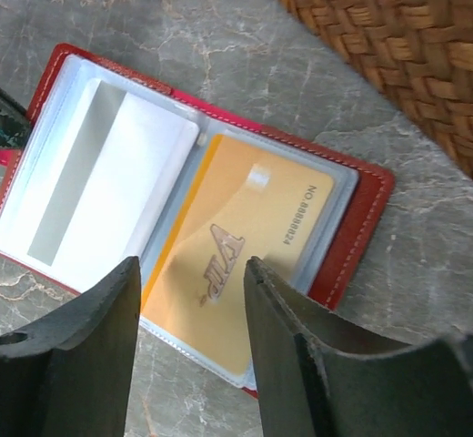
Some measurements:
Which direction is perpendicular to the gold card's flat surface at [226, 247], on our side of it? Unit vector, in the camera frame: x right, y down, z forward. [-0.25, -0.05, -0.97]
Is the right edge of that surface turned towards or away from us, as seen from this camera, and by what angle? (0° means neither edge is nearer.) towards by 16°
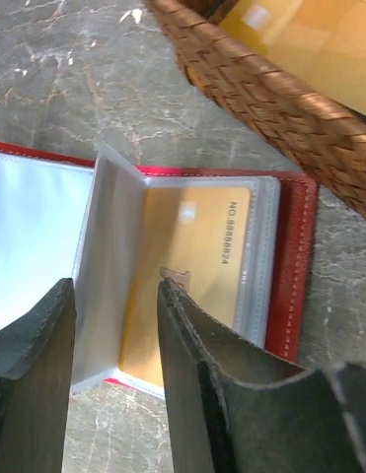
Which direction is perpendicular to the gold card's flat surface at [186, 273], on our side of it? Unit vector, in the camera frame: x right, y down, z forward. [-0.33, -0.07, -0.94]
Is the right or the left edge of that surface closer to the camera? right
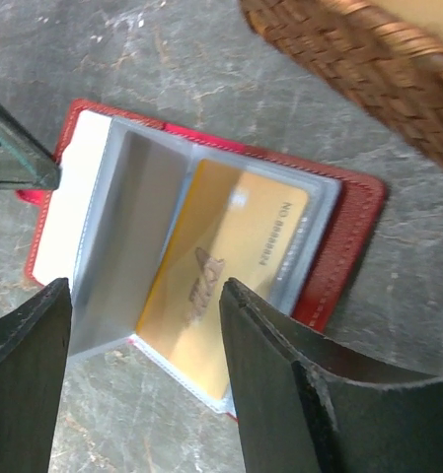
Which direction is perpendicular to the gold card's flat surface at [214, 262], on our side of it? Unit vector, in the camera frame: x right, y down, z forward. [-0.51, -0.06, -0.86]
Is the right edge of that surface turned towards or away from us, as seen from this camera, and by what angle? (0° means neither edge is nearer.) towards by 31°
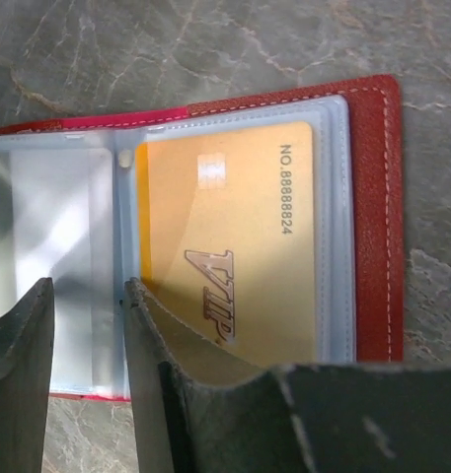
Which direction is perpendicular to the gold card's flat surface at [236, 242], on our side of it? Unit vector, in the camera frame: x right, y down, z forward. [-0.19, 0.06, -0.98]
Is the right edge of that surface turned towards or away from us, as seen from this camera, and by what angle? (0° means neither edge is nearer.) towards by 10°
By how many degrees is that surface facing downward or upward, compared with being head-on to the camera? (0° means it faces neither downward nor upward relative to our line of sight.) down by 4°
